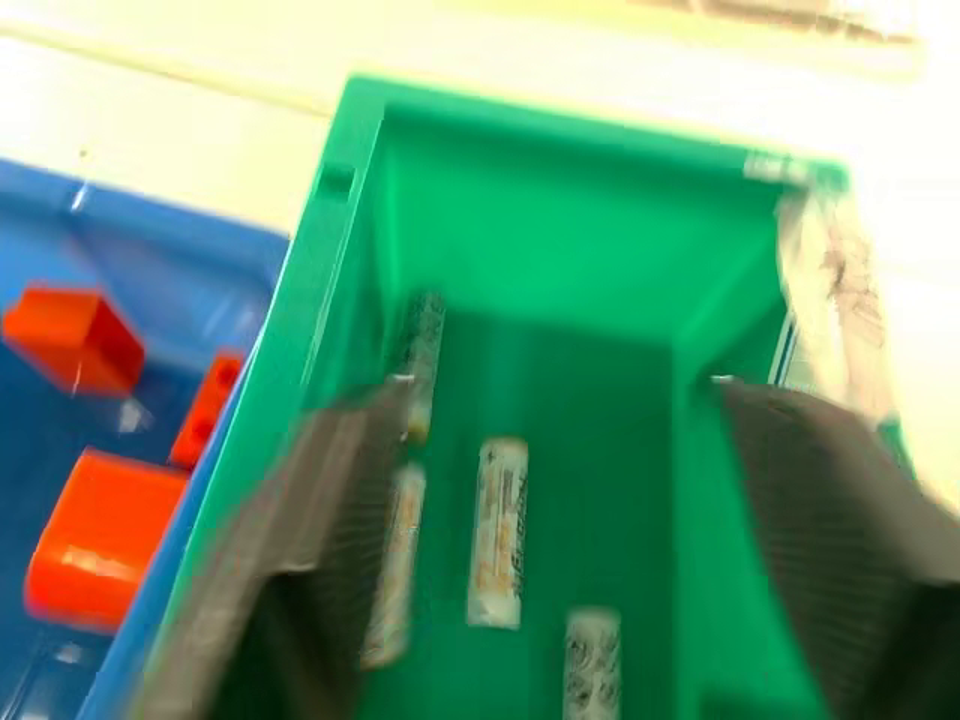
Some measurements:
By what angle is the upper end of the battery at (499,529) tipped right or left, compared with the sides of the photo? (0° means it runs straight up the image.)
3 deg right.
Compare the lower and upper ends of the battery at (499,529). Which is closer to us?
Lower.
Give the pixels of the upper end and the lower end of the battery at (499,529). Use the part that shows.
(504,437) and (493,627)
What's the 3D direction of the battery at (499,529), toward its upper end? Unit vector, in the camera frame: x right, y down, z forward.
(0.07, -0.91, 0.41)
